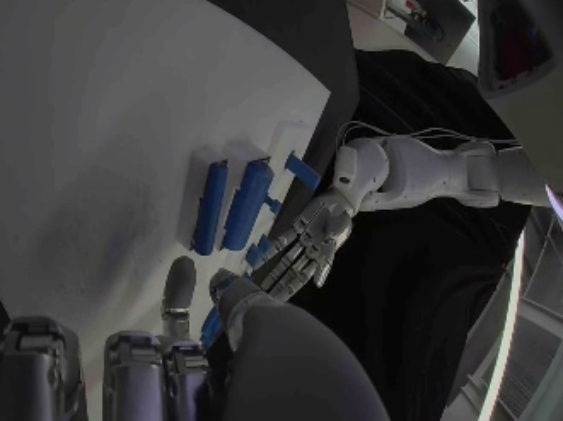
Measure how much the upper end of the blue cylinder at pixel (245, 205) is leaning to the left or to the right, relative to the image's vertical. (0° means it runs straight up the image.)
right by 22 deg

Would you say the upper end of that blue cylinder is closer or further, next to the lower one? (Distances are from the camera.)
closer

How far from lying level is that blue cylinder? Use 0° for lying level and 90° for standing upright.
2 deg

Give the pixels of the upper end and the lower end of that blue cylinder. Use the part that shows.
(263, 160) and (228, 248)

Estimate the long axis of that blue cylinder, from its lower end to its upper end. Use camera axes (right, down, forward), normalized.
(0.49, -0.80, -0.35)

